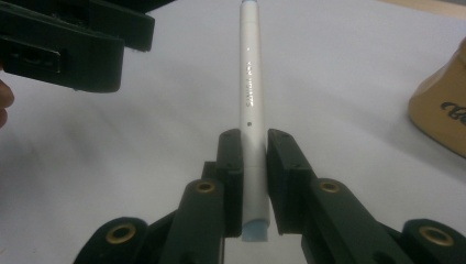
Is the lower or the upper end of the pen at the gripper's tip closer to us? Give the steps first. Ends: lower [258, 241]; upper [247, 0]
Axis, upper to lower (right, down, forward): x=0.00, y=0.90, z=-0.44
Result: lower
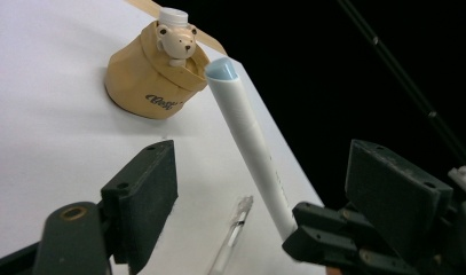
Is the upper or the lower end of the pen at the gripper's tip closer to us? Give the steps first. Ends: lower [290, 237]; upper [216, 59]
Axis, upper to lower (right, down, forward): x=0.36, y=0.76, z=0.54
Result: upper
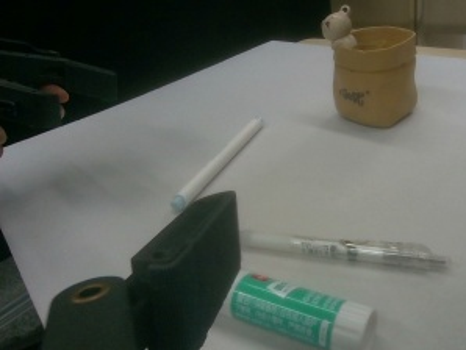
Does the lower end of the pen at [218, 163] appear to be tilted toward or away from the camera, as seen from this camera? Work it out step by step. Ends: lower [172, 209]; upper [261, 120]
Axis, upper to lower (right, down, forward): x=-0.50, y=0.58, z=-0.64
Result: toward
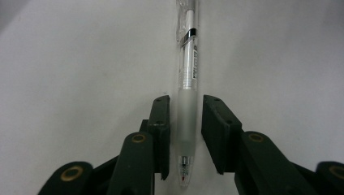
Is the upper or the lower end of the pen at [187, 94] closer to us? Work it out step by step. Ends: upper [188, 0]; lower [185, 186]
Axis, lower to upper (right, down, forward): x=0.04, y=-0.97, z=0.23
Result: lower
